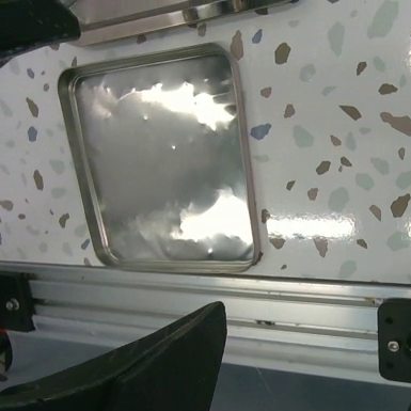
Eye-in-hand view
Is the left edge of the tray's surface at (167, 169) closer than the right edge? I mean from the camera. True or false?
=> False
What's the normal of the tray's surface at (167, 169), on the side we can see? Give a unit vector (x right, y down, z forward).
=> x=-0.59, y=0.16, z=-0.79
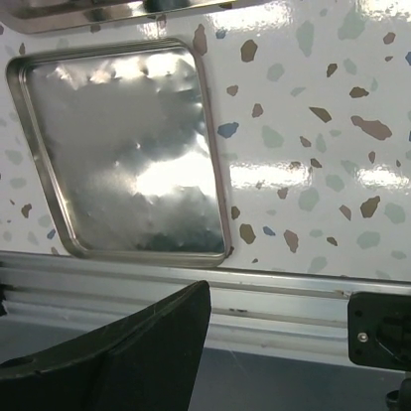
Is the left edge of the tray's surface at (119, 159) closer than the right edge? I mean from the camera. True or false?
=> False
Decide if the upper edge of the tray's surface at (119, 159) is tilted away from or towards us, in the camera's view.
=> Towards
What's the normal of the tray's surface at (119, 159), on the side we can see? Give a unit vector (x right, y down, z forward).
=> x=-0.50, y=0.29, z=-0.82
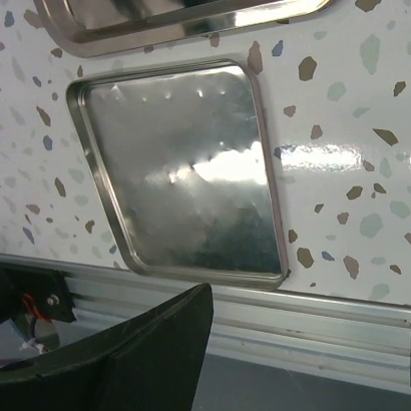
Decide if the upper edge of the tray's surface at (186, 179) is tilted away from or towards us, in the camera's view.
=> Towards
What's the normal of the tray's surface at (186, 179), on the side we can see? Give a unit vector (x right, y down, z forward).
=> x=-0.58, y=0.35, z=-0.73
